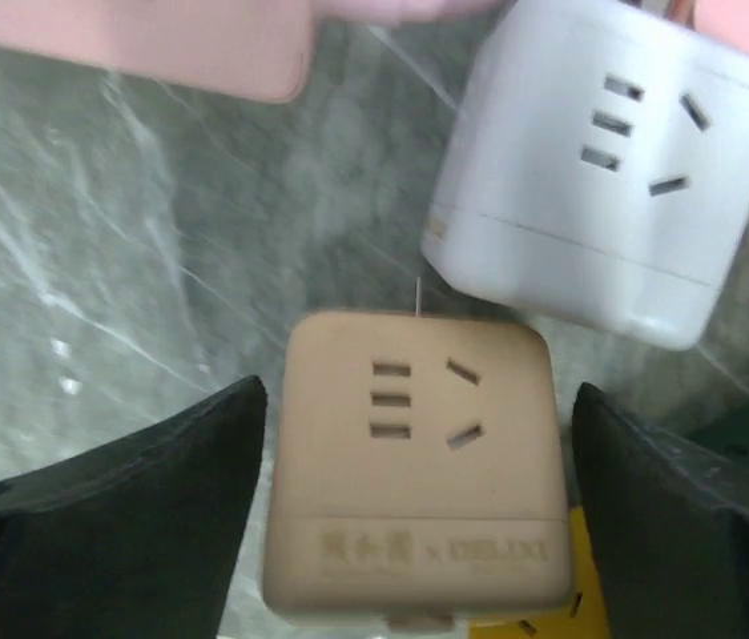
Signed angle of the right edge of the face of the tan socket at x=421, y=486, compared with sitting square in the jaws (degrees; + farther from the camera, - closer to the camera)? 5
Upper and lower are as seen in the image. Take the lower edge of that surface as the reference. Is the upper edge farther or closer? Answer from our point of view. Farther
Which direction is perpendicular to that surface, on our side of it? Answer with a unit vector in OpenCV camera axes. x=-0.01, y=-0.47, z=-0.88
